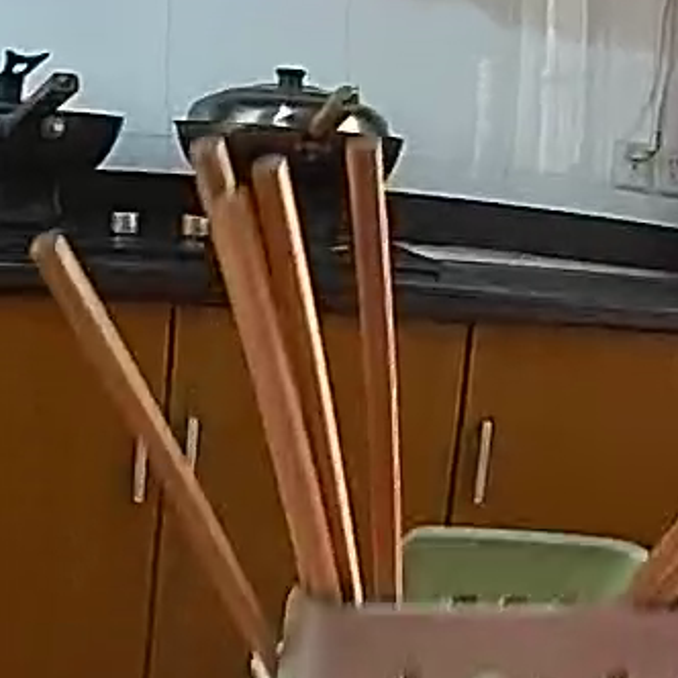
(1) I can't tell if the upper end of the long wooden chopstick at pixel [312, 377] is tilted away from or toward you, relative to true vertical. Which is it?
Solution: toward
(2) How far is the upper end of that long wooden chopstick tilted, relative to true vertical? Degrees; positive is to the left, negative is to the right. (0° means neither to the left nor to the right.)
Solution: 16
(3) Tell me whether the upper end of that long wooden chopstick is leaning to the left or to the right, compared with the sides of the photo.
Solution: left
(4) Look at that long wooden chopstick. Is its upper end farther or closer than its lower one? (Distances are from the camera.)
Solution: closer
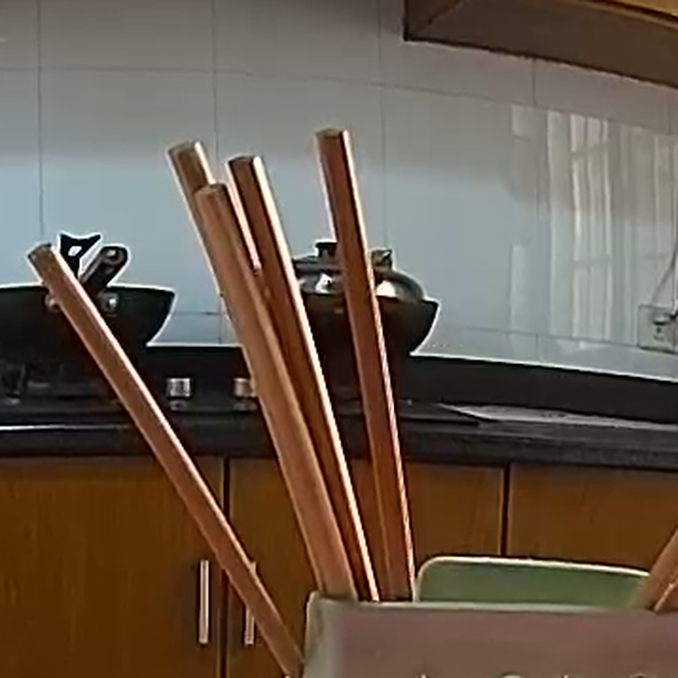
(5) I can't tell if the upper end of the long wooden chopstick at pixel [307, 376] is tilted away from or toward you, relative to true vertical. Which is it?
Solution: toward
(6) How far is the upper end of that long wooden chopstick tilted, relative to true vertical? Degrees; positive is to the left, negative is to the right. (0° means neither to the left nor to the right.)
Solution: 18
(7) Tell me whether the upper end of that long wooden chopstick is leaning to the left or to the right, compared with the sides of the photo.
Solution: left
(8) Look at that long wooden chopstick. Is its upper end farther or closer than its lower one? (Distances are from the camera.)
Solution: closer
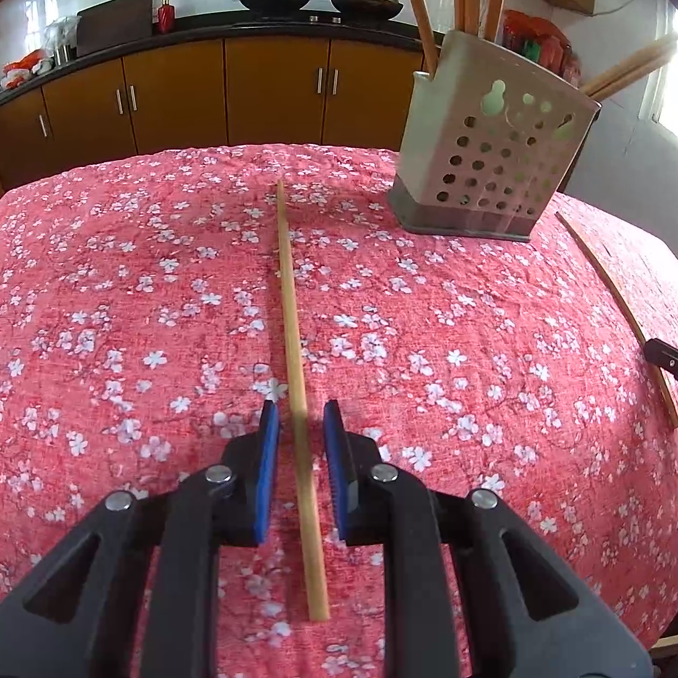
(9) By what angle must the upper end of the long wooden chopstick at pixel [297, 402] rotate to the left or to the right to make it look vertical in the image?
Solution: turn it right by 5 deg
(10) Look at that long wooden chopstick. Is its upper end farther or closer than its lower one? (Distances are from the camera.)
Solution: farther
